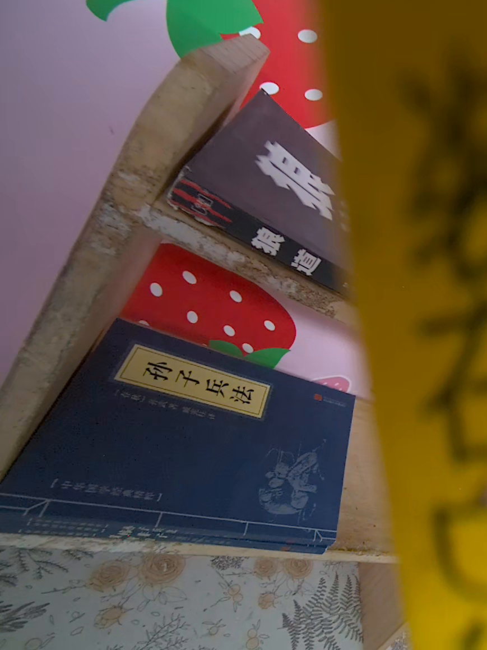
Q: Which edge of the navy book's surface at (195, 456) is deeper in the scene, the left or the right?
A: the right edge
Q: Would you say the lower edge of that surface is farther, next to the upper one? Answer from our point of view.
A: no
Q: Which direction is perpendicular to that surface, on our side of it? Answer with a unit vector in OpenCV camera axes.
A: (0.35, -0.56, -0.75)
